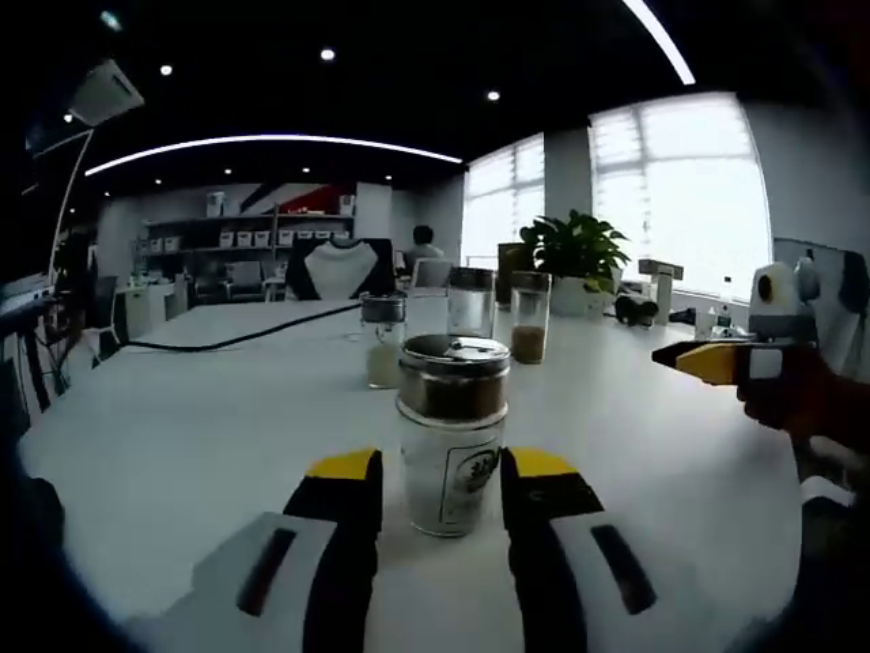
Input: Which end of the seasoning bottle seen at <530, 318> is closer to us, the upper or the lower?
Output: upper
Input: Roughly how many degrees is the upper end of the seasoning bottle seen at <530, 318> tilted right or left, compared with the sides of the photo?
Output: right by 2°
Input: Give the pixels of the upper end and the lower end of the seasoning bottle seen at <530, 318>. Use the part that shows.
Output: <530, 272> and <528, 363>
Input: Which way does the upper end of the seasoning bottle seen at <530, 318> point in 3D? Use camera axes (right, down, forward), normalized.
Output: [-0.03, -0.98, -0.18]
